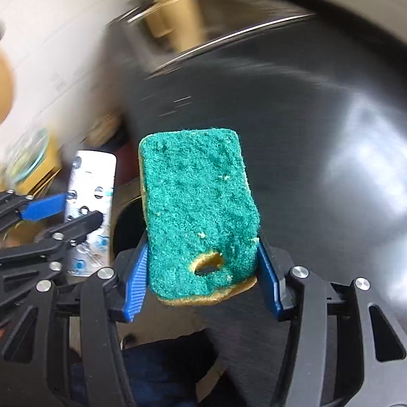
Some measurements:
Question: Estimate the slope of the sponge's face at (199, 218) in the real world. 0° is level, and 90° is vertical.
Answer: 18 deg

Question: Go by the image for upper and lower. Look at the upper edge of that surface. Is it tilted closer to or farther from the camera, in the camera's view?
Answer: farther from the camera

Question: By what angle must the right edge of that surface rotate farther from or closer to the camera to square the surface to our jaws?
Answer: turn it closer to the camera by 3 deg

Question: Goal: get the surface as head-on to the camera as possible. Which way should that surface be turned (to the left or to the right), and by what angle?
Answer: turn it to the left by 2 deg

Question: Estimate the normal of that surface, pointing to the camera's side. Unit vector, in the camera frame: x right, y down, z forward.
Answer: [0.05, -0.34, -0.94]

